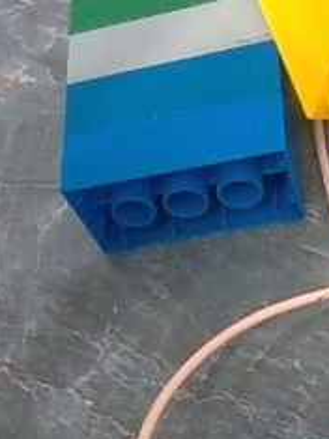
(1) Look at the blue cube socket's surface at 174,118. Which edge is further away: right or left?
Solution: Left
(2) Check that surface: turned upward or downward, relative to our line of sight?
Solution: Up
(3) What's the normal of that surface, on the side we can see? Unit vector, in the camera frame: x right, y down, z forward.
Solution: x=-0.32, y=-0.56, z=-0.77
